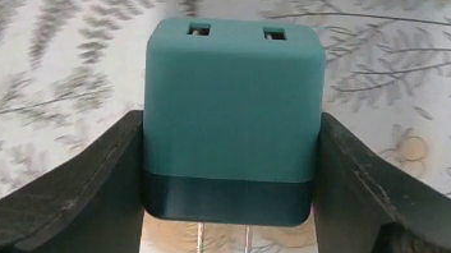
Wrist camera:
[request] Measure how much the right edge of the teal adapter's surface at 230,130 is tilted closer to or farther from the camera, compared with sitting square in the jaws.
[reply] Closer to the camera by 1°
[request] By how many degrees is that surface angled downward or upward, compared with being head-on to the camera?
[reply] Downward by 20°
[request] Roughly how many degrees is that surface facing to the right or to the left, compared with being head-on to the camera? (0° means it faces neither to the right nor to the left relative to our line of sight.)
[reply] To the left by 2°
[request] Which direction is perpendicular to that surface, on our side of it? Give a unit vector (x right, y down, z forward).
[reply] [-0.04, 0.34, -0.94]
